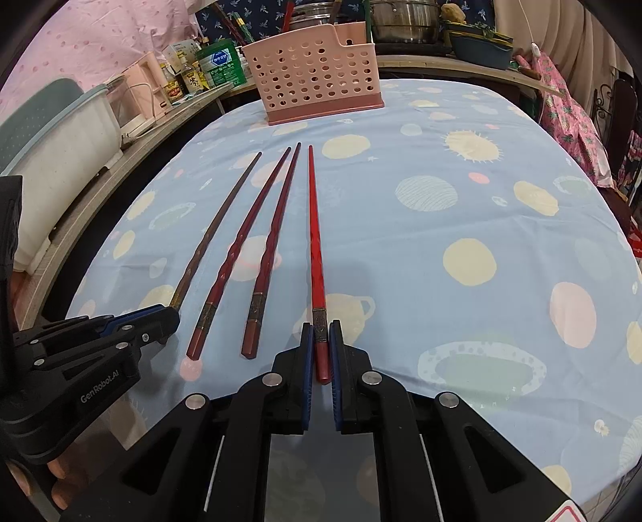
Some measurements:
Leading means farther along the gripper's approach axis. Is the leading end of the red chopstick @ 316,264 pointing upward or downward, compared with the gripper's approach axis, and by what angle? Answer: 37 degrees up
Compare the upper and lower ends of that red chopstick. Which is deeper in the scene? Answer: Upper
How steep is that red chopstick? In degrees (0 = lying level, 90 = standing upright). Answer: 2 degrees
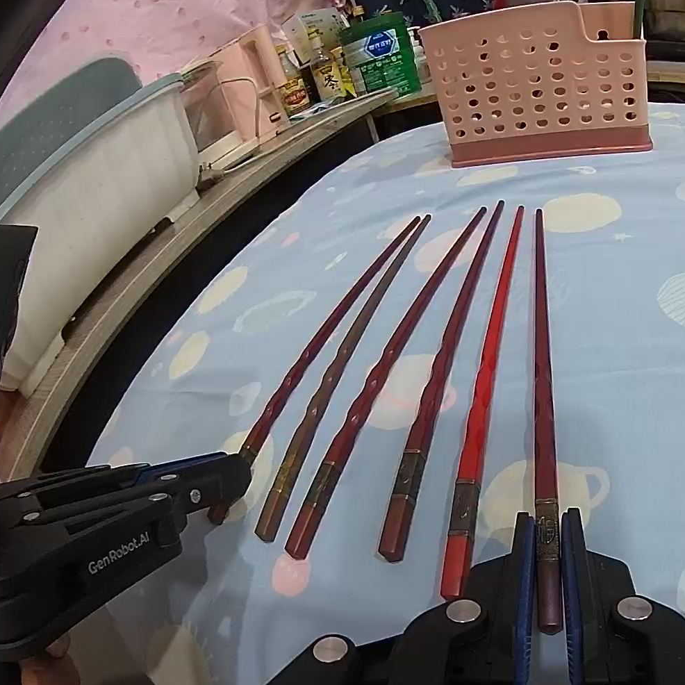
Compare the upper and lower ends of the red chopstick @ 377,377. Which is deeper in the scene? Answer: Upper
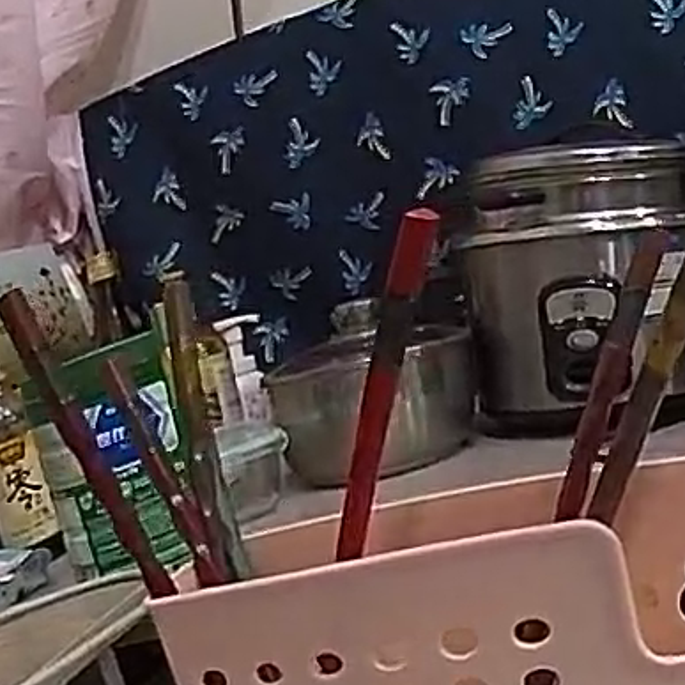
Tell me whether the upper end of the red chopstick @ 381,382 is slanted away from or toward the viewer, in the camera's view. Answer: Toward
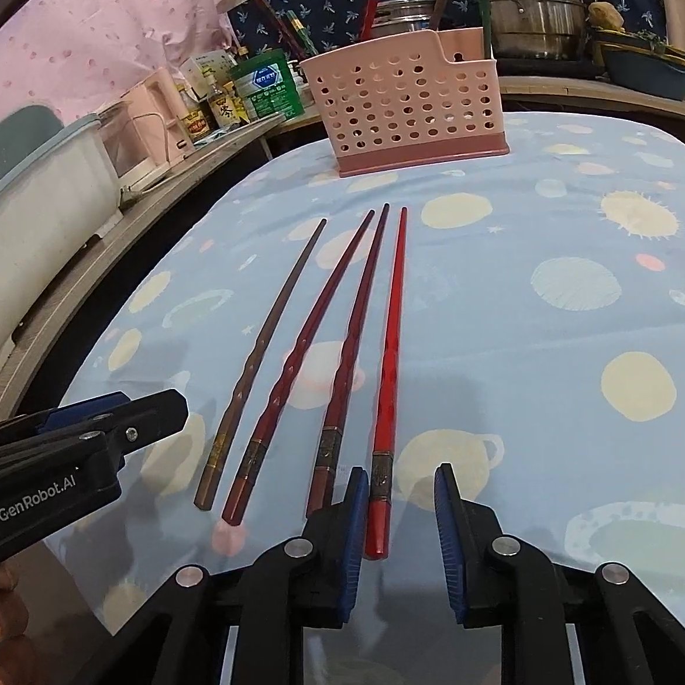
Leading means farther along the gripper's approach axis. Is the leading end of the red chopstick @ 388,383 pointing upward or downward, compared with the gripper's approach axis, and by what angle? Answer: 40 degrees up
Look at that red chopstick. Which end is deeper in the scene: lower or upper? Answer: Upper
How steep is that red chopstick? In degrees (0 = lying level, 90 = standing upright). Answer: 0 degrees
